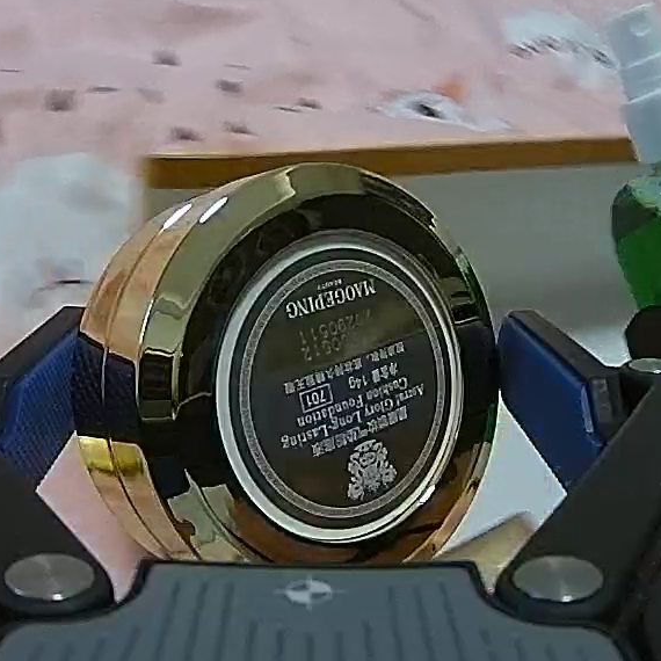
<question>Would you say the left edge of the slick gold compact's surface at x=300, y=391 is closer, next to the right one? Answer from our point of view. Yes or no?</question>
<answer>Yes.</answer>
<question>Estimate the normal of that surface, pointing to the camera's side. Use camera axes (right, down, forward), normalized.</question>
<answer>[0.50, -0.04, -0.87]</answer>
